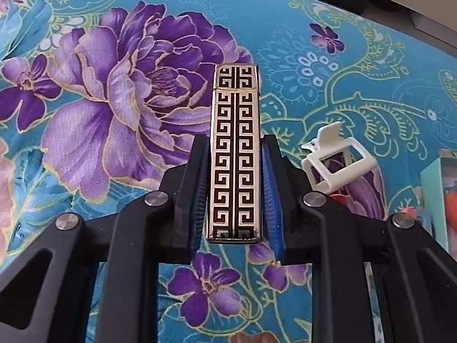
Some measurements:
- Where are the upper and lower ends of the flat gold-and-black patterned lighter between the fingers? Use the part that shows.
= 236,63 and 232,244
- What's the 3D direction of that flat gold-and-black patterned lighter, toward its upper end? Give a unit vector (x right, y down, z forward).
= (0.03, -0.96, 0.29)
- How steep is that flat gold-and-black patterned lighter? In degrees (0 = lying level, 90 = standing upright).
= 6°
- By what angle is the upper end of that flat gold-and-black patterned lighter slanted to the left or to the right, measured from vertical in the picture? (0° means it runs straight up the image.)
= 1° to the right
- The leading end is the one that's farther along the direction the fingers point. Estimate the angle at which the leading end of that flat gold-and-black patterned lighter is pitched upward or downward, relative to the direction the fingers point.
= 37° upward
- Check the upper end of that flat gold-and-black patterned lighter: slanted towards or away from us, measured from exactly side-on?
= Away from us
